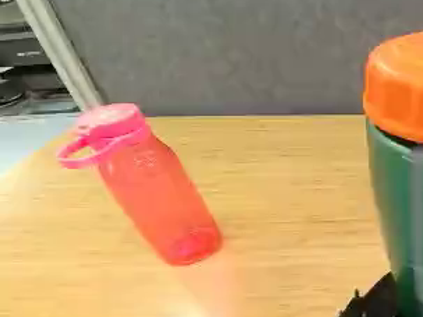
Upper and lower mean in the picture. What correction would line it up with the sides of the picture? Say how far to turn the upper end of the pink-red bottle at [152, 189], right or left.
turn it 35° right
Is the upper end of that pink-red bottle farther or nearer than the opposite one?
nearer
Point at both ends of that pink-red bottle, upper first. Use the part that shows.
[96, 108] and [202, 258]
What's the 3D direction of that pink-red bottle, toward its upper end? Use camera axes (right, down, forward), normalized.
(-0.35, -0.84, -0.41)
